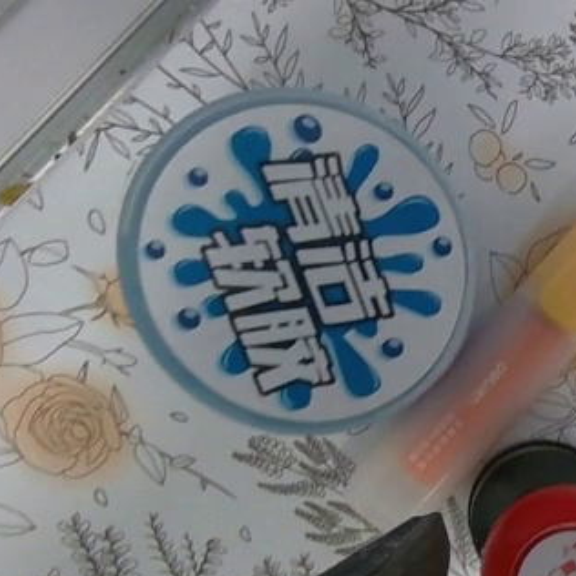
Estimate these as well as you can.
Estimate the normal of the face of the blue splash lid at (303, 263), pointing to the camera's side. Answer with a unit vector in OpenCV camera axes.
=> [-0.22, -0.06, -0.97]
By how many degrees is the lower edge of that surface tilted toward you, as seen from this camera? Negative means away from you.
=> 5
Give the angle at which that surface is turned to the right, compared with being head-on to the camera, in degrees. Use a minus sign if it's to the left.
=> -11
